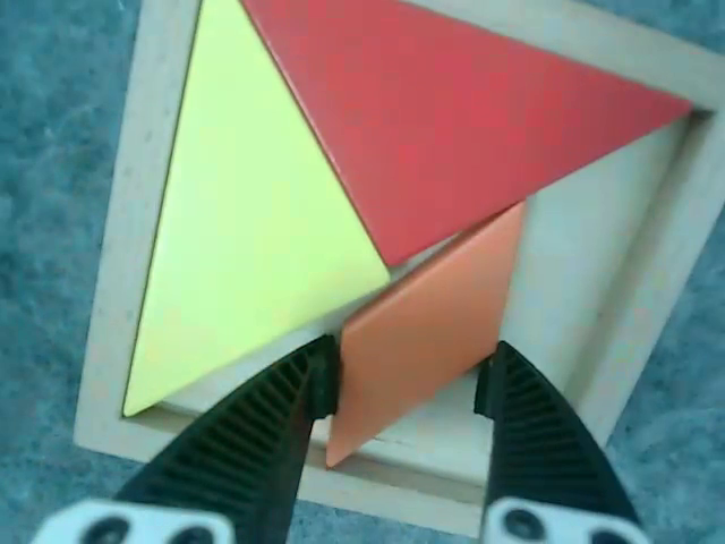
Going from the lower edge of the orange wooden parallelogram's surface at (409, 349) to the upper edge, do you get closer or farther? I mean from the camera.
closer
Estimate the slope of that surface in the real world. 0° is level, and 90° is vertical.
3°
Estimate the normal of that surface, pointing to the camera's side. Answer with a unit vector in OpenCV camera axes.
x=-0.02, y=0.31, z=-0.95
